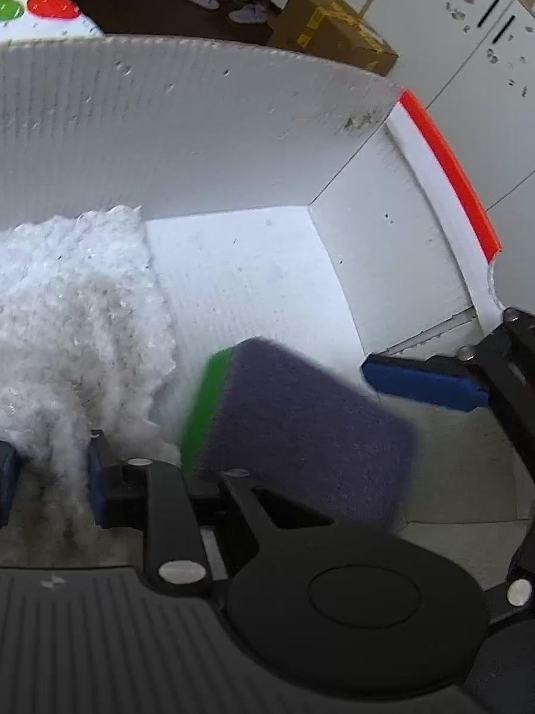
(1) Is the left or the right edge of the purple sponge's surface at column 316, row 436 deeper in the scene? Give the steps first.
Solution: Normal (right, down, forward): [0.48, -0.22, -0.85]
Result: right
